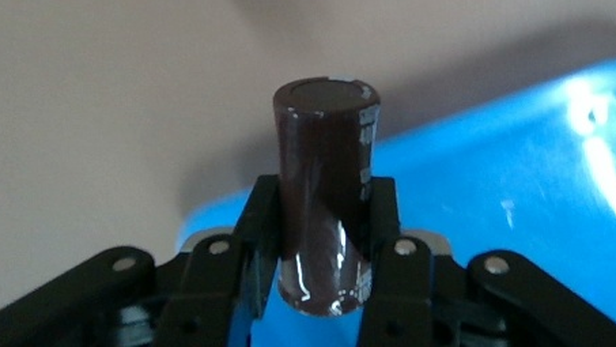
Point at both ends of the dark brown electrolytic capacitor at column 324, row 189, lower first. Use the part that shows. column 323, row 315 and column 325, row 78
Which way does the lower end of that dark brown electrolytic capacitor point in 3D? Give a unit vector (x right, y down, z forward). [0.01, 0.89, 0.46]
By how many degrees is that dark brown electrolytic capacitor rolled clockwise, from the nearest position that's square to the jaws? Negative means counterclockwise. 2
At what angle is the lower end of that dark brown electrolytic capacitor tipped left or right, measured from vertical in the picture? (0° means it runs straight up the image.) 0 degrees.
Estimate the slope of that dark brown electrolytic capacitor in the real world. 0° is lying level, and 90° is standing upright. 4 degrees.
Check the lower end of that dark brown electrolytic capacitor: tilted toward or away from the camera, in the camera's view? Away from the camera.
